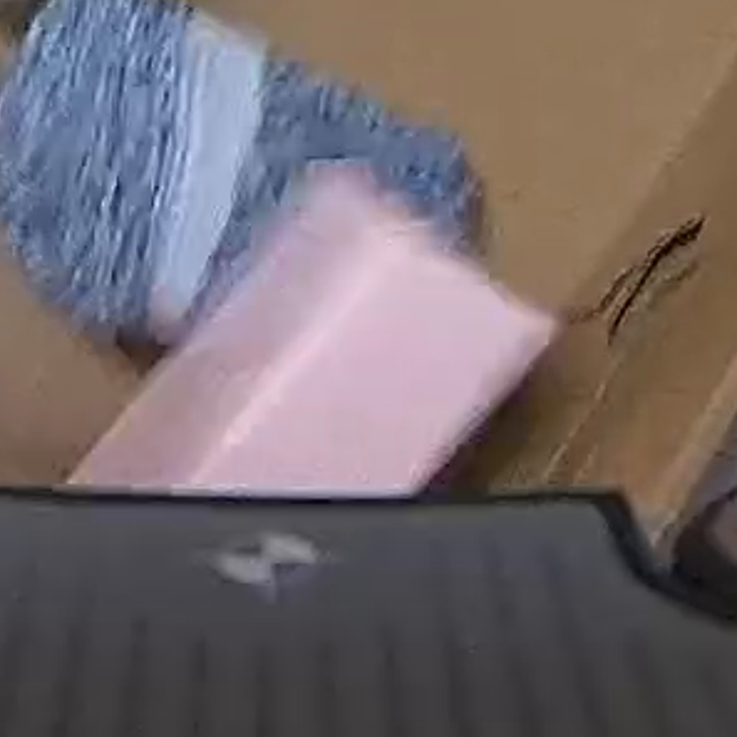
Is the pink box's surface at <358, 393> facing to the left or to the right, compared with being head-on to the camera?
To the right
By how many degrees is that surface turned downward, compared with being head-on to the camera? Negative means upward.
18
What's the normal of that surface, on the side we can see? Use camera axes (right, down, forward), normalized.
x=0.31, y=0.28, z=-0.91
